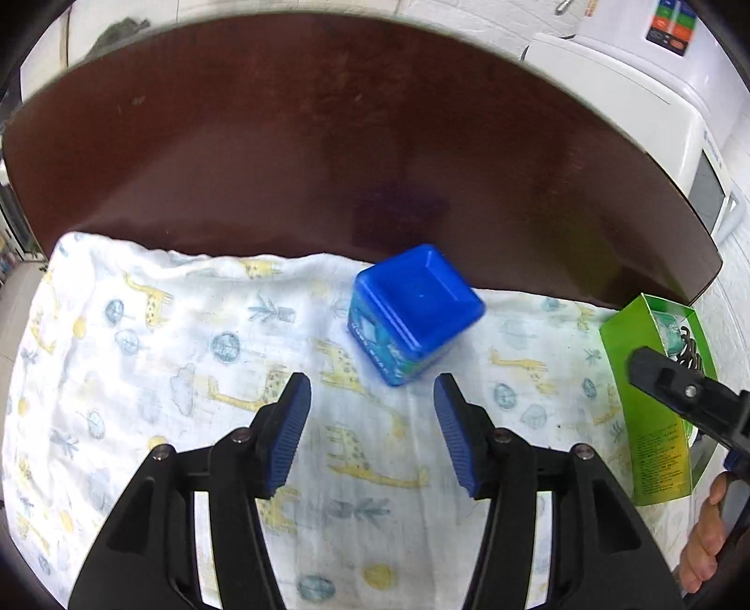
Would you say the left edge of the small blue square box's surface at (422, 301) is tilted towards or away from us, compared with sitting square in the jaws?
Towards us

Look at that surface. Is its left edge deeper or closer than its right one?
Closer

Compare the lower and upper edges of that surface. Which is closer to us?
The lower edge

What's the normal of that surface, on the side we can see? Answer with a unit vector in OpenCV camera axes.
x=0.18, y=-0.49, z=-0.85

